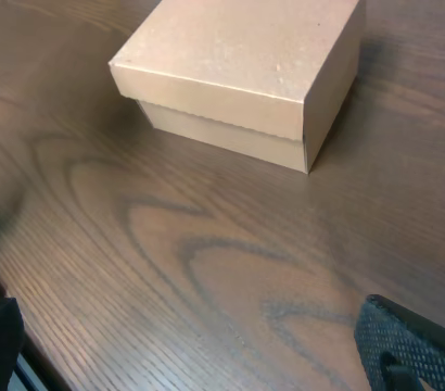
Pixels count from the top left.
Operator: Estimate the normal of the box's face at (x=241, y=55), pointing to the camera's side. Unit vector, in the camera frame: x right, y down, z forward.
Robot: x=-0.22, y=-0.49, z=-0.85
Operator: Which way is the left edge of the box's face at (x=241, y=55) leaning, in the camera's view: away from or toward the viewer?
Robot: away from the viewer
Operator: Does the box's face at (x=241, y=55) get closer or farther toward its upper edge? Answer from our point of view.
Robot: farther
